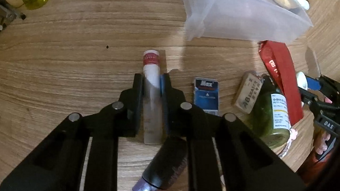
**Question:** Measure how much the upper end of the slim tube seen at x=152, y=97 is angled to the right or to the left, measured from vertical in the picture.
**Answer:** 1 degree left.

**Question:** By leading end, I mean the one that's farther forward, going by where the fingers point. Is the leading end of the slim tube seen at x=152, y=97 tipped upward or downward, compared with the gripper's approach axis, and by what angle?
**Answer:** 42 degrees up.

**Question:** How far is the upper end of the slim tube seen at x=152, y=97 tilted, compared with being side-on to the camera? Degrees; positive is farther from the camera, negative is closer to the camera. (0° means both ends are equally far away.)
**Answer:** 12

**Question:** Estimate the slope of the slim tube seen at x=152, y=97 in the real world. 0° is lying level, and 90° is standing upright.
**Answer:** 0 degrees.

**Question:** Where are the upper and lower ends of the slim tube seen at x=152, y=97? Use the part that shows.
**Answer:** x=152, y=50 and x=153, y=144

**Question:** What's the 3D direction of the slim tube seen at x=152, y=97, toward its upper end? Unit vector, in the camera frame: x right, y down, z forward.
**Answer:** (-0.06, -0.98, 0.20)

